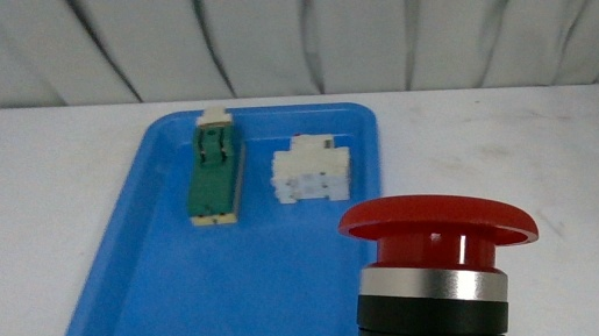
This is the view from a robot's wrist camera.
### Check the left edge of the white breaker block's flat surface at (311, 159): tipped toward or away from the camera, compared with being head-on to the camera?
Away from the camera.

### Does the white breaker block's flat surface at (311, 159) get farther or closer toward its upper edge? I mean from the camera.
Farther.

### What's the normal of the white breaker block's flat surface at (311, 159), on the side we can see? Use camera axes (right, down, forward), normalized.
(-0.16, -0.74, -0.66)

